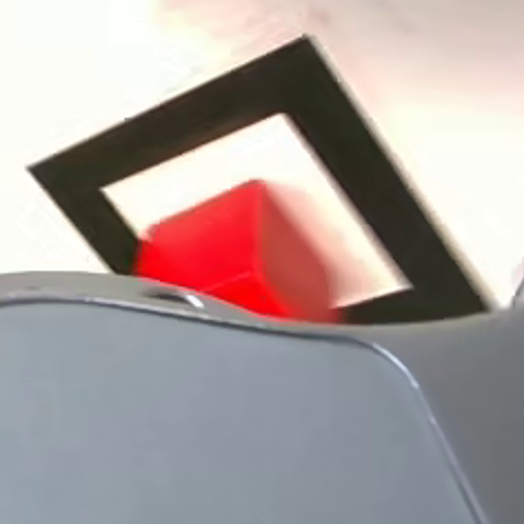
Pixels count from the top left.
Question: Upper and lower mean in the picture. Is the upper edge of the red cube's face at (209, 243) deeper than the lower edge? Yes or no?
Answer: Yes

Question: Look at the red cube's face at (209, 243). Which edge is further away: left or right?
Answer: Left

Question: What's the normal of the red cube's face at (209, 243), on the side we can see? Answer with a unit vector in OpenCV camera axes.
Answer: (-0.53, -0.64, -0.56)

